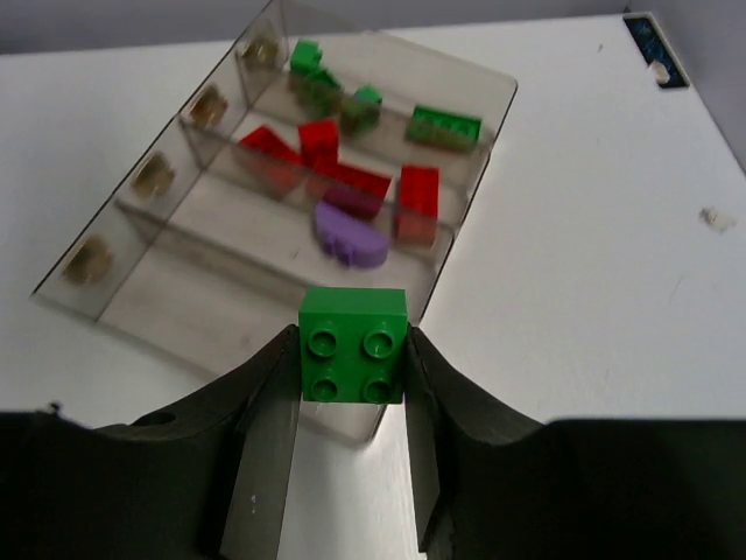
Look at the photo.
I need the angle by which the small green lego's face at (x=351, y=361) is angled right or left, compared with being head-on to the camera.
left by 4°

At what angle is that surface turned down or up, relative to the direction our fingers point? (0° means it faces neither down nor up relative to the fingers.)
up by 31°

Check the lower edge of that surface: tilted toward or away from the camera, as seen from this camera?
away

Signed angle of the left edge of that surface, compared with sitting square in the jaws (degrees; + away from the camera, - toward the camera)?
1

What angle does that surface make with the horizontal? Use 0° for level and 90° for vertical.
43°

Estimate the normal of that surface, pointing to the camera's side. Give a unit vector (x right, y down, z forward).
[-0.02, 0.33, -0.95]

